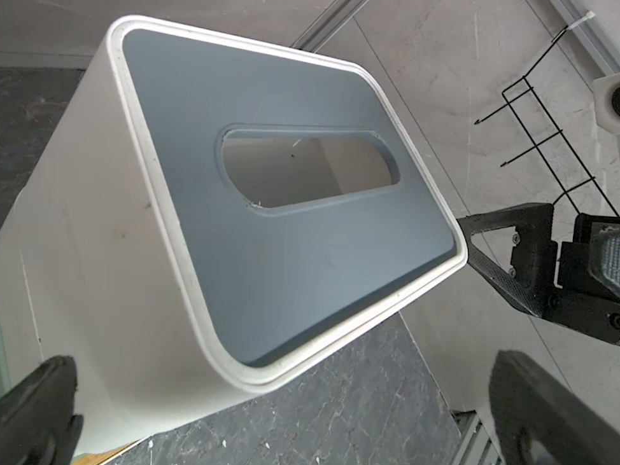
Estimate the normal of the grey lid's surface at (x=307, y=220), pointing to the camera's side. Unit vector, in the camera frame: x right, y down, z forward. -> x=0.66, y=-0.43, z=-0.62
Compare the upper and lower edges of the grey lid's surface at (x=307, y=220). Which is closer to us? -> lower
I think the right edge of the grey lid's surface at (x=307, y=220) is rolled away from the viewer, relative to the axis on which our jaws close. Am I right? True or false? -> true
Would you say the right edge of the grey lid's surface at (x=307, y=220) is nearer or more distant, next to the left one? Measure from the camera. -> more distant
